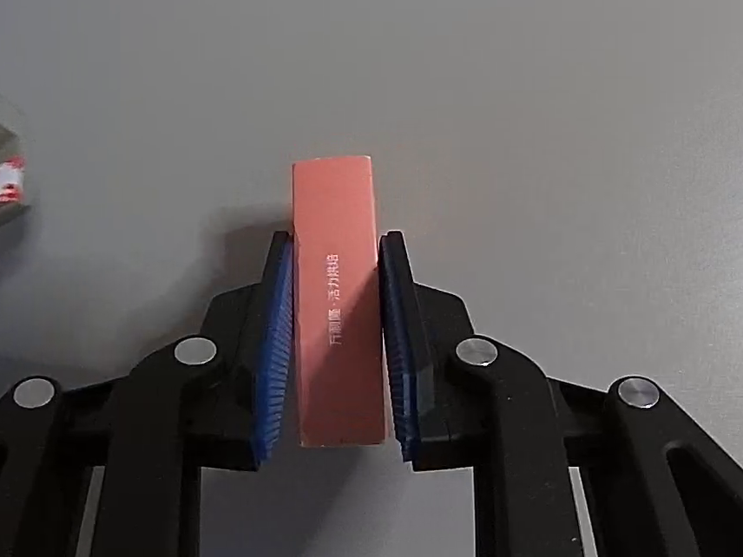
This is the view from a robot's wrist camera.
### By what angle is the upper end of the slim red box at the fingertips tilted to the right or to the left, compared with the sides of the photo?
2° left.

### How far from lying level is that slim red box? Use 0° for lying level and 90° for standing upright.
1°.

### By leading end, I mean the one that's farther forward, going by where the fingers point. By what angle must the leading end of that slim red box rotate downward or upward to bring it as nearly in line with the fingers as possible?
Turn it 49° down.

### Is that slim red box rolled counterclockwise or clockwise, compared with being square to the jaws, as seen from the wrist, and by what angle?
3° CCW.

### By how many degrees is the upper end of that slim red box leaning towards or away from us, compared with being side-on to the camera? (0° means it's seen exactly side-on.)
7° away.

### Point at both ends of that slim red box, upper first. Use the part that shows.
329,157 and 340,446

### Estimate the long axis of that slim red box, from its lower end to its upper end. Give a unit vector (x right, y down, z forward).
(-0.06, -0.99, 0.16)

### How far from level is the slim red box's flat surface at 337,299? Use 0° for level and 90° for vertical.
10°.

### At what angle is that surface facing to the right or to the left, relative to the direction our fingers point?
5° left.

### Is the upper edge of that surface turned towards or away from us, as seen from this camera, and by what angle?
7° away.

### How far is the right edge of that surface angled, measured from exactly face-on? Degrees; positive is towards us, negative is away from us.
4

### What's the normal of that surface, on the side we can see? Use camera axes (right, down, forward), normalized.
(-0.01, -0.16, -0.99)

